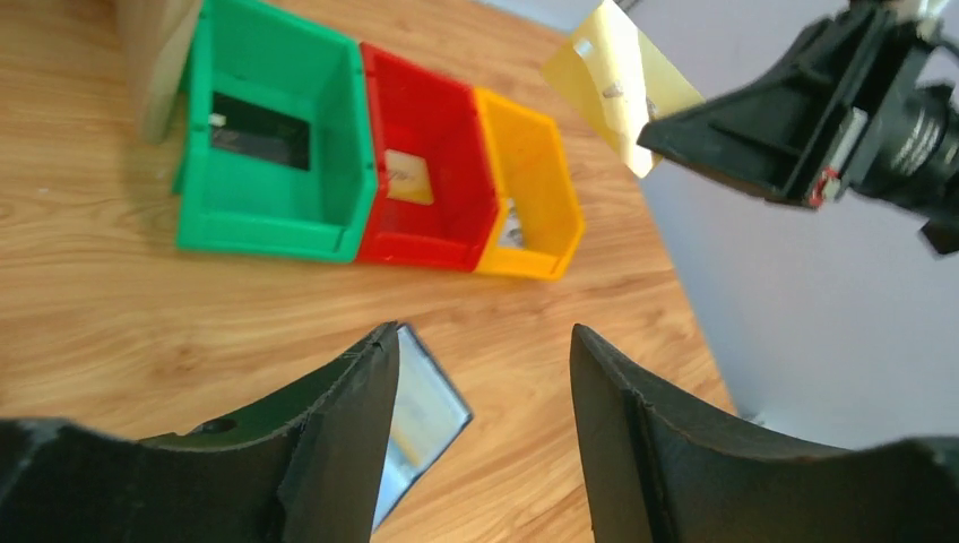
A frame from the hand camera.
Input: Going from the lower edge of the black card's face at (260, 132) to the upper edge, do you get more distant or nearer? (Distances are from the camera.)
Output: More distant
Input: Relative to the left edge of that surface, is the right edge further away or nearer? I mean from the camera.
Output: Further away
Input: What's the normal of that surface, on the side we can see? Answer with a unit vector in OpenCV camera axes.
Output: [0.61, -0.33, -0.72]
